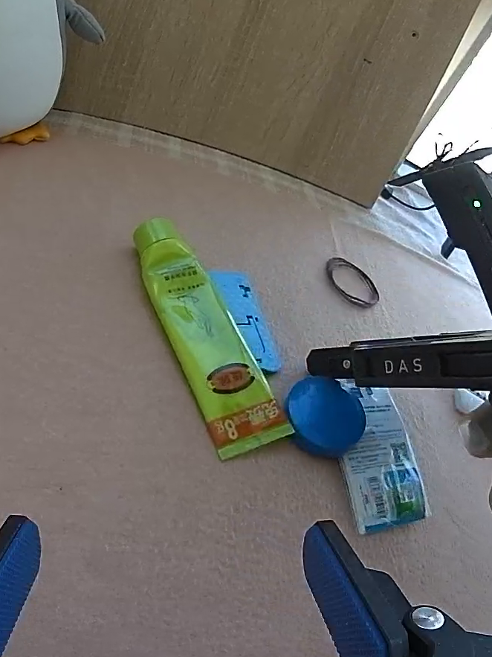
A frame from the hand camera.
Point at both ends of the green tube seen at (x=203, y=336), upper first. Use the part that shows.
(x=141, y=223) and (x=261, y=451)
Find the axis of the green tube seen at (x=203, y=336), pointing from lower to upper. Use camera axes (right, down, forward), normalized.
(-0.46, -0.83, 0.32)
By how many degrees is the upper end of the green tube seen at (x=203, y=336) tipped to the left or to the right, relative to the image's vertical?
28 deg left.
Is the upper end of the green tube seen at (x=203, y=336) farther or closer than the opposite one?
Farther.
